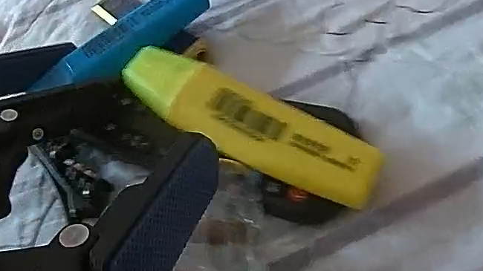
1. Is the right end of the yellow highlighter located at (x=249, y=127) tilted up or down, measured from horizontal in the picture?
down
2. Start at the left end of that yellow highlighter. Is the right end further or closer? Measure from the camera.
closer
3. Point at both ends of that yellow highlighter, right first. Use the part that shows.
(x=374, y=187) and (x=130, y=57)
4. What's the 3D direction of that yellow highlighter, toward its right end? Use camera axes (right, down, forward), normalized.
[0.81, 0.42, -0.41]
